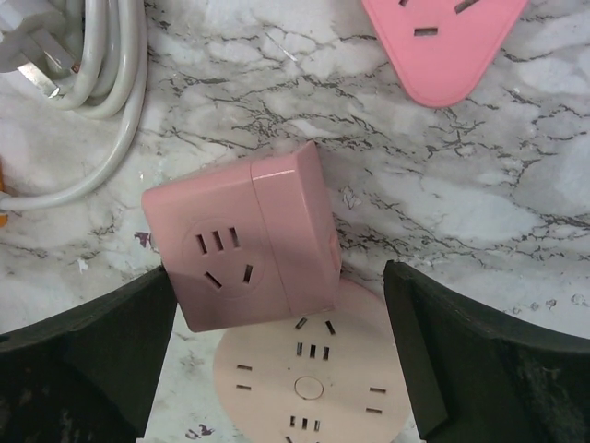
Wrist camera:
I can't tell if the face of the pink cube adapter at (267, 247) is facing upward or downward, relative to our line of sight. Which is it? downward
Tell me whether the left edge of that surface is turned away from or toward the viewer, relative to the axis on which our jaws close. away from the viewer
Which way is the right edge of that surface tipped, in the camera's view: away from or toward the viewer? toward the viewer
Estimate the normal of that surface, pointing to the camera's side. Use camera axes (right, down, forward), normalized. x=-0.16, y=0.30, z=-0.94
